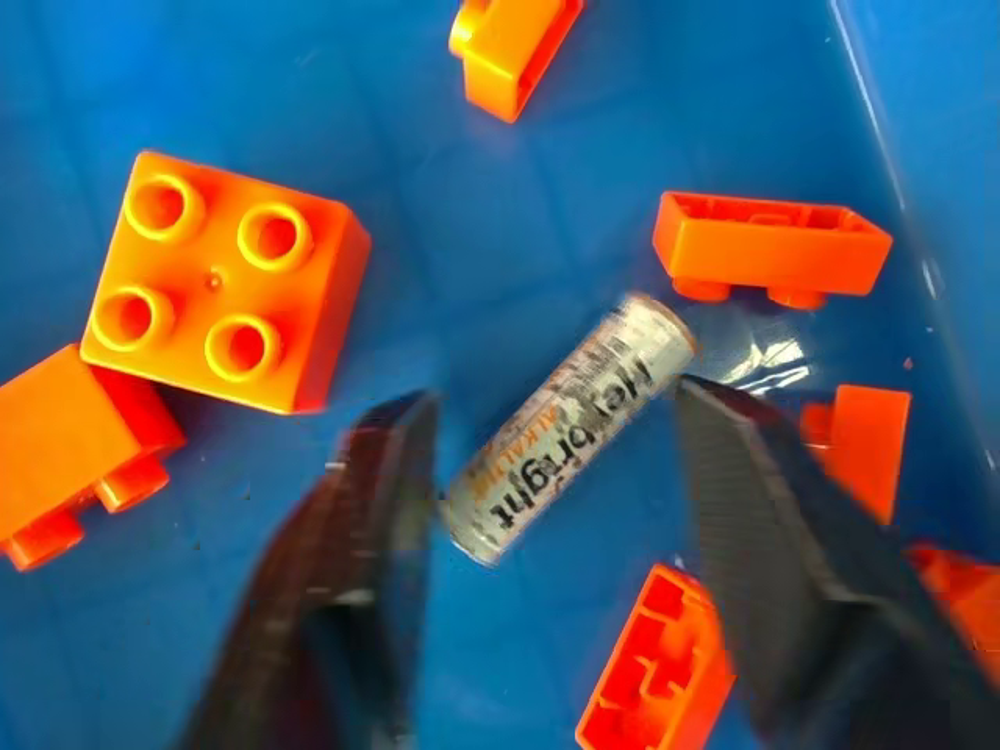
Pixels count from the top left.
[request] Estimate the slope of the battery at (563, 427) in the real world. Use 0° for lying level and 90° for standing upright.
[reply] 6°
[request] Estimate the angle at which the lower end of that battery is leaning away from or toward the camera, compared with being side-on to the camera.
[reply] 4° away
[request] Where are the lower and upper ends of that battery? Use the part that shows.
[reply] (455, 543) and (671, 311)
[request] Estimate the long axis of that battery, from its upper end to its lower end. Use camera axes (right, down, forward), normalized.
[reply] [-0.67, 0.74, 0.07]
